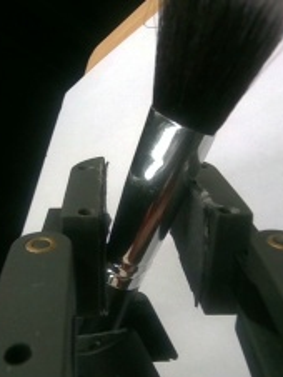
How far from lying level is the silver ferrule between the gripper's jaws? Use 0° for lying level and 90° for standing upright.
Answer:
14°.
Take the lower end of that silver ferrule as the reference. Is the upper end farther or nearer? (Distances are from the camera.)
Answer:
Nearer.
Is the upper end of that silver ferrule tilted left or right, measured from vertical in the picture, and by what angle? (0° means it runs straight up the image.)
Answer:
Right by 22°.
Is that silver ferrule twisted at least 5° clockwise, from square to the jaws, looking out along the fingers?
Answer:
Yes.
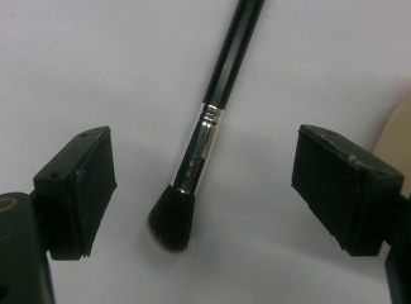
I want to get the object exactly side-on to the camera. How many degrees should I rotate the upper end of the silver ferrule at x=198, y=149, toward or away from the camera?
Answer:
Turn it away from the camera by 4°.
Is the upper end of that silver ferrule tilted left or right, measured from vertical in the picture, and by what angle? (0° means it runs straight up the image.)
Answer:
Right by 21°.
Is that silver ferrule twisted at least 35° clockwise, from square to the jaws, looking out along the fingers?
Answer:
No.
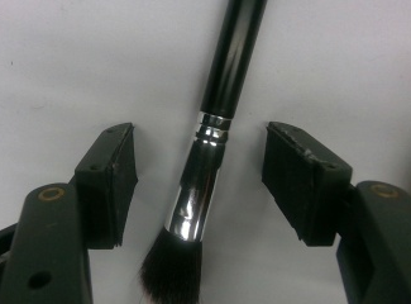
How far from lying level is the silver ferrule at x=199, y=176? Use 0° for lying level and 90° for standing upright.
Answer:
4°.
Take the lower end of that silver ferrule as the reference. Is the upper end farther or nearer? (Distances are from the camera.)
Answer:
Nearer.
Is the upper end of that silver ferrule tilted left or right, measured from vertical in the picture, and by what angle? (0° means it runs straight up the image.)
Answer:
Right by 15°.
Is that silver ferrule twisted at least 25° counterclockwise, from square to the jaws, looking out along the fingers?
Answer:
No.
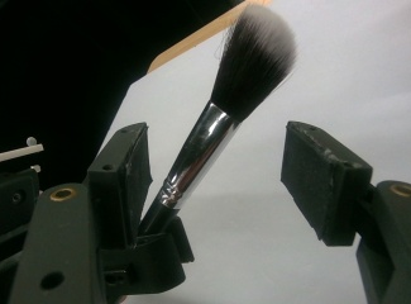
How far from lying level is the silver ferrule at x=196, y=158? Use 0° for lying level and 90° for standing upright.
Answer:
14°.
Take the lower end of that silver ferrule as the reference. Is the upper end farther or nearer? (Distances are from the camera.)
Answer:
Nearer.
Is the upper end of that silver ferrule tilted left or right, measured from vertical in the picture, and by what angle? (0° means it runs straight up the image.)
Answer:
Right by 32°.
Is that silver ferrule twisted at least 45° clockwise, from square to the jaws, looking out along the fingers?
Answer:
No.
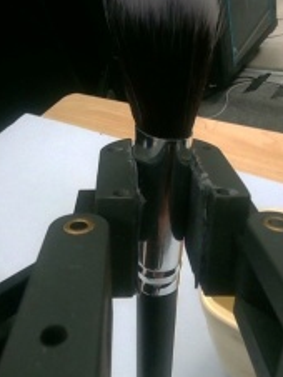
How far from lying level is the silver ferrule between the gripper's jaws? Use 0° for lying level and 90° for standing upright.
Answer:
61°.
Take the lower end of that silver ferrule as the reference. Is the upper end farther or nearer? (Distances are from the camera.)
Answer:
Nearer.
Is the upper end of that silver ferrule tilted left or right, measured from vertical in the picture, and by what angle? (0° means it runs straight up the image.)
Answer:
Left by 1°.
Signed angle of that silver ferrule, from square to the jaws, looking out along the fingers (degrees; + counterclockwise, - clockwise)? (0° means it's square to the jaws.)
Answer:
3
